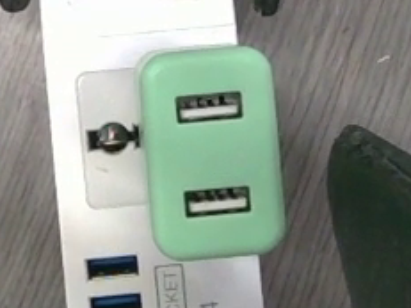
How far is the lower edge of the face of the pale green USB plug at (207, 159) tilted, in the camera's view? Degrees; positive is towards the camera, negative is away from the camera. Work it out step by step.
Normal (right, down, forward): [0.09, 0.12, -0.99]
Result: -7
